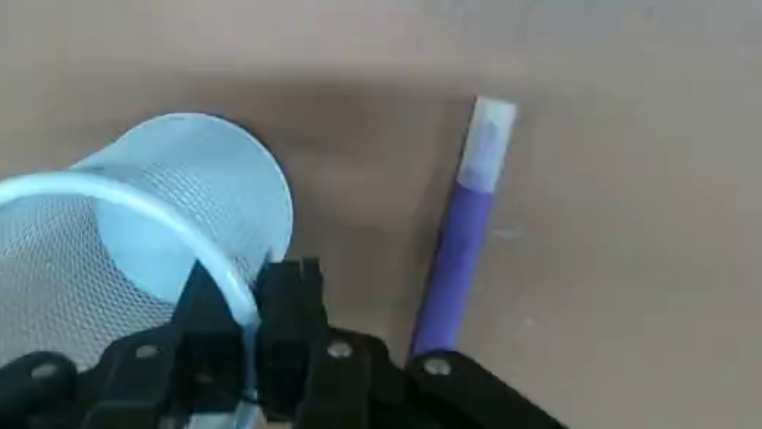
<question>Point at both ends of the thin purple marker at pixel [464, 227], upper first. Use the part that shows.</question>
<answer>[499, 99] and [427, 361]</answer>
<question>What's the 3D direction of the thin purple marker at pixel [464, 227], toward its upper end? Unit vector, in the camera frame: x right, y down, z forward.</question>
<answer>x=0.24, y=-0.93, z=-0.28</answer>
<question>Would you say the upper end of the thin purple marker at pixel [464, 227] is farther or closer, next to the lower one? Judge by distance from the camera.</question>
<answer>Closer.</answer>
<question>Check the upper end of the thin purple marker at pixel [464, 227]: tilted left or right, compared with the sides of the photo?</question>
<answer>Right.</answer>
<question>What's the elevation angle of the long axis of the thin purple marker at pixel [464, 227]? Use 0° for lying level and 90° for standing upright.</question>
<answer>0 degrees.</answer>
